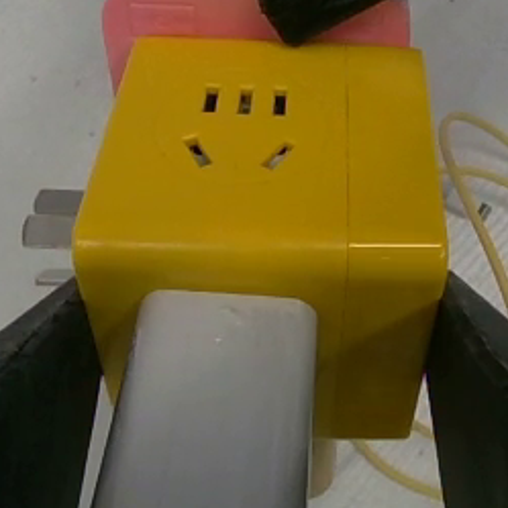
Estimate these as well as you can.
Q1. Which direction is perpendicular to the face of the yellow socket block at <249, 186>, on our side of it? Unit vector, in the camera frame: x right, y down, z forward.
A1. x=-0.03, y=-0.62, z=-0.78

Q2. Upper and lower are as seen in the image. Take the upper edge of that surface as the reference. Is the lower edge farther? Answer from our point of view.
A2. no

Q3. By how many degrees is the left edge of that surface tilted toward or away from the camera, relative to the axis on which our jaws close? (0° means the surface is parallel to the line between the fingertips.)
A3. 0 degrees

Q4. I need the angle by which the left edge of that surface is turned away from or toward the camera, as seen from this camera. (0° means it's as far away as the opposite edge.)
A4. away by 3 degrees

